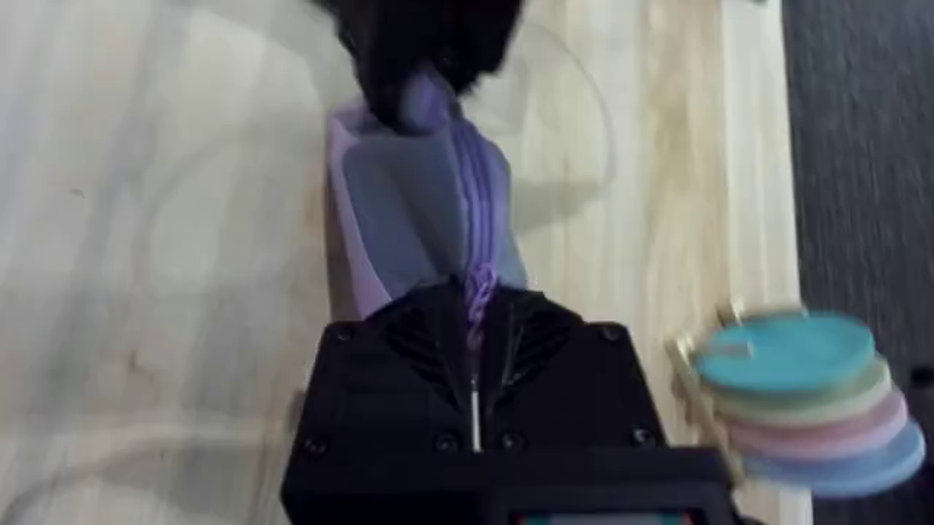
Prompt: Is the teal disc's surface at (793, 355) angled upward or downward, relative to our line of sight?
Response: up

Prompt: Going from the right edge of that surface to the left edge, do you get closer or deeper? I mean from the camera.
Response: deeper

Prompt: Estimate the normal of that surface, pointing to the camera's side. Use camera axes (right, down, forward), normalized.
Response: [-0.32, -0.93, -0.18]

